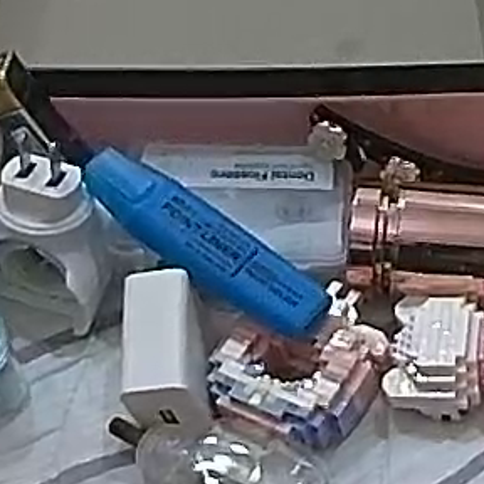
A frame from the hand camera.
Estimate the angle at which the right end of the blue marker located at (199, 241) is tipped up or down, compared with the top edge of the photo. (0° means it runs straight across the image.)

Down by 36°

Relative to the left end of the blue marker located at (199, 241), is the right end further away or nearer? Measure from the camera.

Nearer

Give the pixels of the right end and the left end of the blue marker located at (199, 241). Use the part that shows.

(317, 323) and (83, 154)

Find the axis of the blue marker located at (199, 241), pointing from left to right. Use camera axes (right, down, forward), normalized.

x=0.76, y=0.53, z=-0.38

